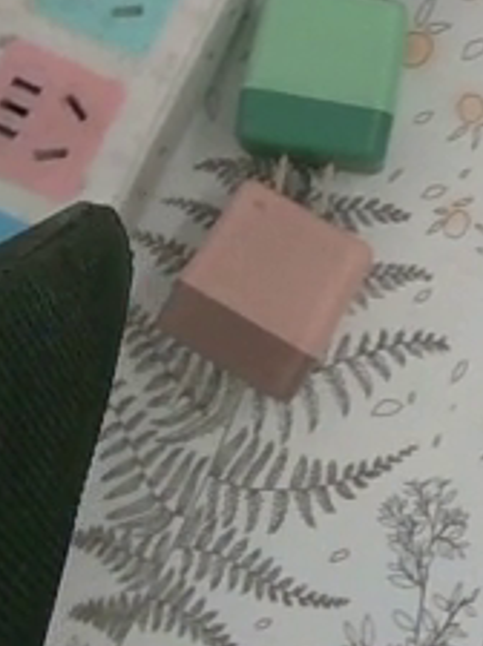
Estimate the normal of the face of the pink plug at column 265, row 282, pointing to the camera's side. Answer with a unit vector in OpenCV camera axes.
(-0.07, -0.06, -1.00)
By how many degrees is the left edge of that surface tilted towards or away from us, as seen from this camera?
Away by 3°
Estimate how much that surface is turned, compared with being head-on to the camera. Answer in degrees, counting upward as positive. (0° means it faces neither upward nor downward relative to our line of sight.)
5
